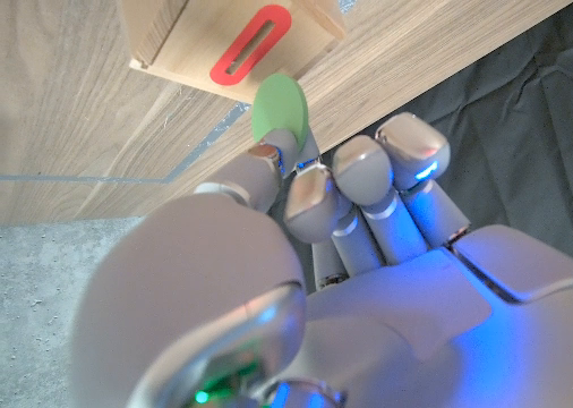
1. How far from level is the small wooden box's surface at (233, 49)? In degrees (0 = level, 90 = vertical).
2°.
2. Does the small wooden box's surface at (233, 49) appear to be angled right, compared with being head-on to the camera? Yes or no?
Yes.
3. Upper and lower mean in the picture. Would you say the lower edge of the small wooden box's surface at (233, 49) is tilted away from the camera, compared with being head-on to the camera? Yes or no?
Yes.
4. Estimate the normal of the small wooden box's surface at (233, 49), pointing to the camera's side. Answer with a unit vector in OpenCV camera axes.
x=0.27, y=0.93, z=-0.23
